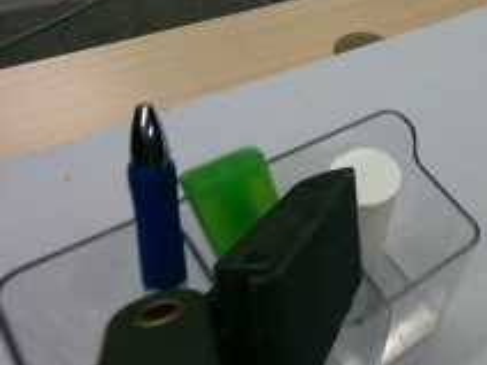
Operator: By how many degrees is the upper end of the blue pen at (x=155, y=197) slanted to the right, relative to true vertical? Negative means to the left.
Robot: 17
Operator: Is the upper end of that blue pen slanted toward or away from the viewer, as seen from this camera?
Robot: Toward the viewer.
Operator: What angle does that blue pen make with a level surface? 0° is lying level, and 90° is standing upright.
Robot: 55 degrees.
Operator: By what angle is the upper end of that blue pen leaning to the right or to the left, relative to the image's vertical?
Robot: 7 degrees to the left.
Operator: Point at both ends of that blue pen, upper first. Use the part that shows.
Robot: (x=143, y=104) and (x=167, y=289)
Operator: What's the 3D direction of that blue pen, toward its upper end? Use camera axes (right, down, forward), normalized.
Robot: x=-0.07, y=-0.95, z=-0.31
